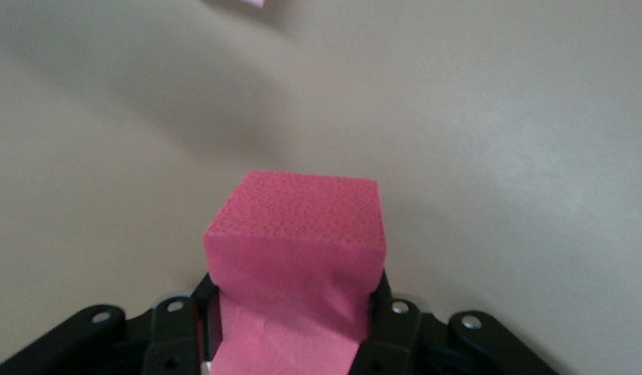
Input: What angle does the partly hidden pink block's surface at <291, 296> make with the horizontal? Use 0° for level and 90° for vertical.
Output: 3°
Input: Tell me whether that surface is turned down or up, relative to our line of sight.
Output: down
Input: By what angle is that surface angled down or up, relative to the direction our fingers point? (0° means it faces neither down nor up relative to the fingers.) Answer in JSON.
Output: {"direction": "down", "degrees": 10}
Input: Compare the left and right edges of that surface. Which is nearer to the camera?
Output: right
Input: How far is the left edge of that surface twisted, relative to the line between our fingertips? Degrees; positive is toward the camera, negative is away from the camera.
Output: -5
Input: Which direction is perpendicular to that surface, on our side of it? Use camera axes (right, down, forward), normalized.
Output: x=-0.10, y=0.37, z=-0.92
